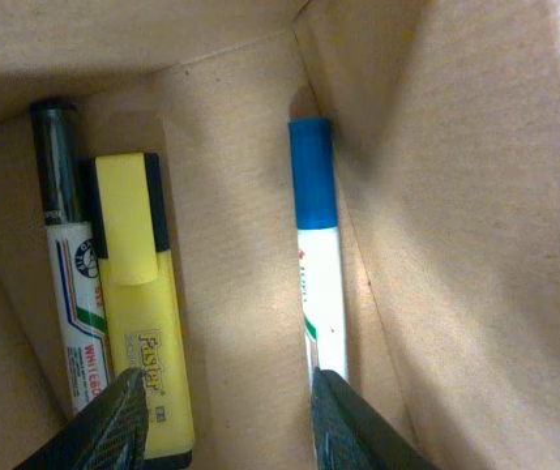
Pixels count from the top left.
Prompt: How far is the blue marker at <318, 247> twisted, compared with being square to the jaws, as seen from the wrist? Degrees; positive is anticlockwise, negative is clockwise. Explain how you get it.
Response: Ends: upper <308, 119>; lower <328, 380>
Axis, lower to upper (right, down, forward): x=-0.09, y=-0.98, z=-0.19
Fingers: x=-0.10, y=-0.42, z=0.90
Result: 7

